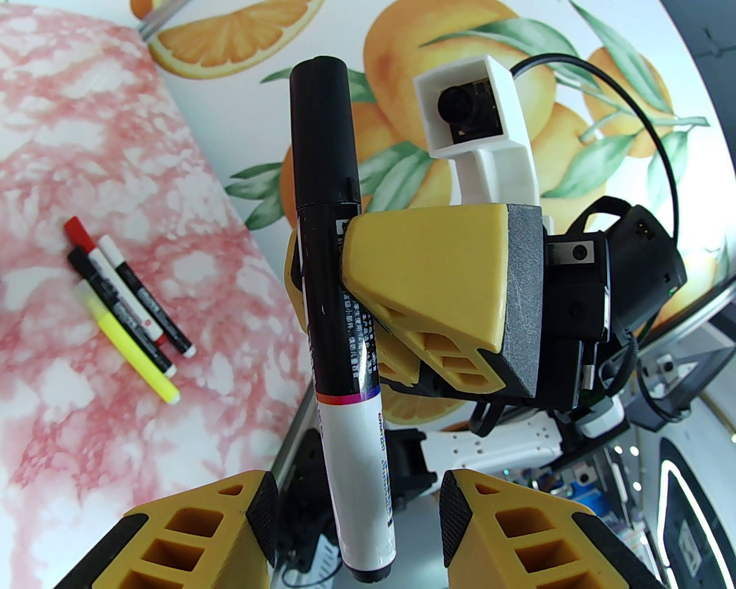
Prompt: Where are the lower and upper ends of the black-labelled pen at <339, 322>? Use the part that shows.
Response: <369, 582> and <315, 57>

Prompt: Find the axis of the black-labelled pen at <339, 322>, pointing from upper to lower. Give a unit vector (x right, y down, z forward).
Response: [0.10, 0.99, 0.05]

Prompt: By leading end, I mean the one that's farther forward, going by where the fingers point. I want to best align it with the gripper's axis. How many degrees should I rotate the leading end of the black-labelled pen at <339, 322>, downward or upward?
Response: turn it down by 66°

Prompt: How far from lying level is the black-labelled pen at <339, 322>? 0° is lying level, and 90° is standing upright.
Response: 21°

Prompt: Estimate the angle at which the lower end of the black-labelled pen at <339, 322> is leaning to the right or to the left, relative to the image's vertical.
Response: right by 6°

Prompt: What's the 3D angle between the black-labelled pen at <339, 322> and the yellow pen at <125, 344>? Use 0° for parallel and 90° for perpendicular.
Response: 34°

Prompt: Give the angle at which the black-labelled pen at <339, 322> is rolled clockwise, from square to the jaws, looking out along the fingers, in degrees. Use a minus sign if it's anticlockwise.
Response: -6

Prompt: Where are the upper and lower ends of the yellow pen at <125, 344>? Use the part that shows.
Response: <78, 284> and <178, 402>

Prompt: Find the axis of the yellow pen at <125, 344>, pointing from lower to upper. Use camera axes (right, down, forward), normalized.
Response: [-0.53, -0.76, -0.37]

